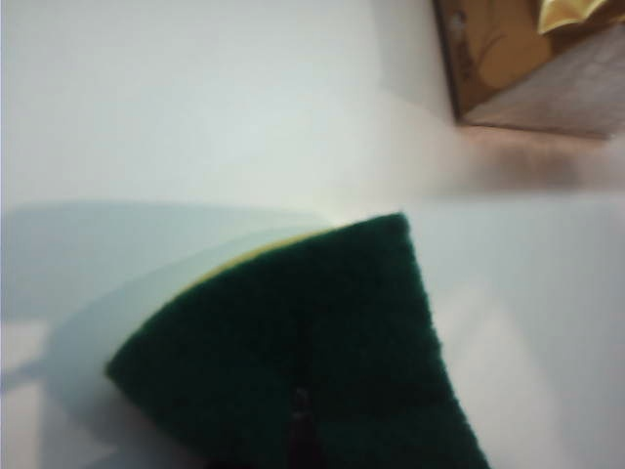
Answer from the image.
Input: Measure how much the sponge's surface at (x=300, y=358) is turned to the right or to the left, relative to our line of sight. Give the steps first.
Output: Normal (right, down, forward): (0.24, -0.18, -0.95)
Result: 12 deg right
